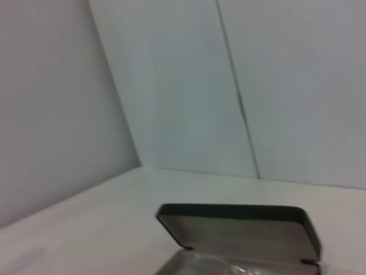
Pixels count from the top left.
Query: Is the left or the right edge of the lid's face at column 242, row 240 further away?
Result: left
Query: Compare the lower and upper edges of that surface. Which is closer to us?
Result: upper
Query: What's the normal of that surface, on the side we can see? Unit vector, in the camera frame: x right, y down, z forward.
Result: [-0.37, 0.70, -0.61]
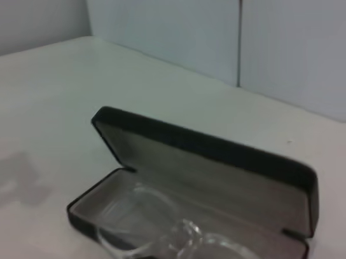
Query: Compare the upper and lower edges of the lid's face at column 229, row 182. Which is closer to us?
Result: upper
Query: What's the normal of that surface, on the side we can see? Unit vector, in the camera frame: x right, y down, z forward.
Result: [-0.48, 0.77, -0.43]
